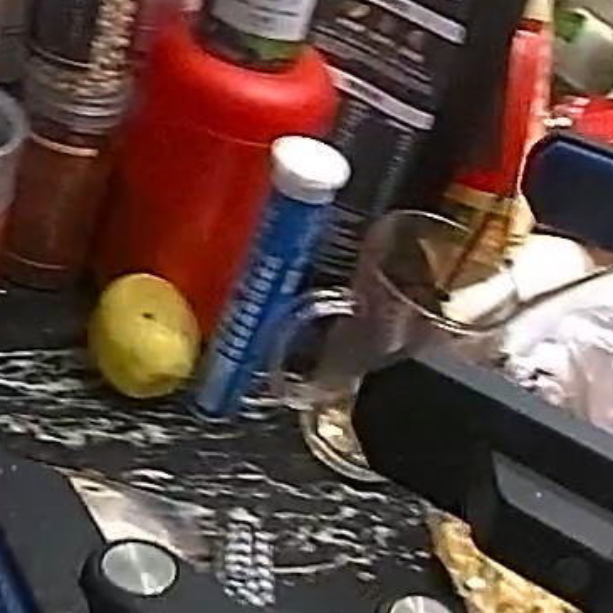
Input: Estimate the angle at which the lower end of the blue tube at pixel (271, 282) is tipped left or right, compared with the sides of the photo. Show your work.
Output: Ends: lower (212, 421); upper (321, 140)
Result: 21° left
